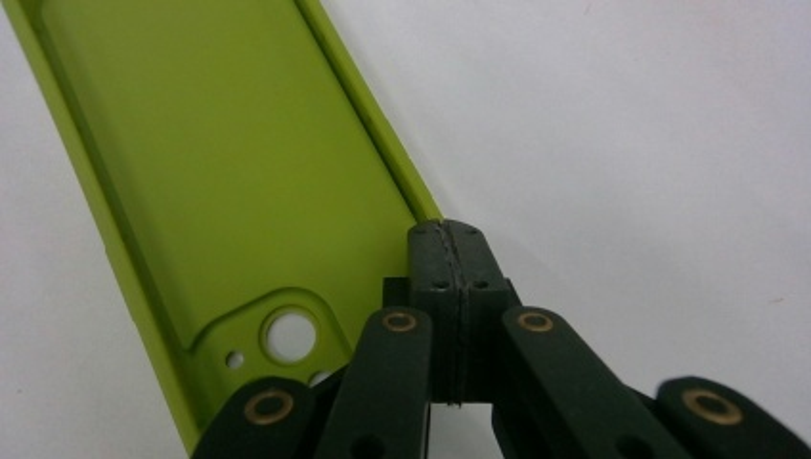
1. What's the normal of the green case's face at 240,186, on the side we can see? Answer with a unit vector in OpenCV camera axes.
(0.18, -0.23, -0.96)
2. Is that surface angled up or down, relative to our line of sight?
Up.
